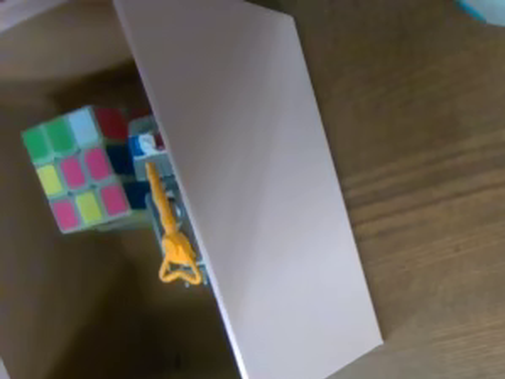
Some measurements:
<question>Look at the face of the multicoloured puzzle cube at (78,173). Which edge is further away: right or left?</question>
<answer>The left edge.</answer>
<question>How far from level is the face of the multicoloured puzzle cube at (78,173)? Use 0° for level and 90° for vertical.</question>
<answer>2 degrees.</answer>
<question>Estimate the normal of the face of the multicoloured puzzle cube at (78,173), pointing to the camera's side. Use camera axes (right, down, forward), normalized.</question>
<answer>[-0.70, 0.10, -0.70]</answer>
